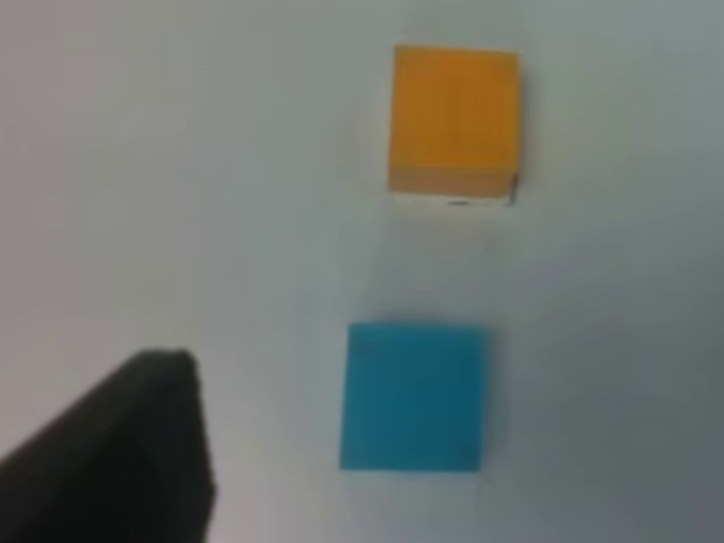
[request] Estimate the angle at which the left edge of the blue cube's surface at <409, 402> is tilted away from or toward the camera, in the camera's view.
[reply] 4° toward.
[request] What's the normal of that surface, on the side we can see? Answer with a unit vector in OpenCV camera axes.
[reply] x=0.03, y=-0.17, z=-0.98
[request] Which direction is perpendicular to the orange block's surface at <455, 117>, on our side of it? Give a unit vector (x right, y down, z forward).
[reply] x=0.00, y=-0.18, z=-0.98
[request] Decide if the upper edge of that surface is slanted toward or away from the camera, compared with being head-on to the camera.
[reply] Away.
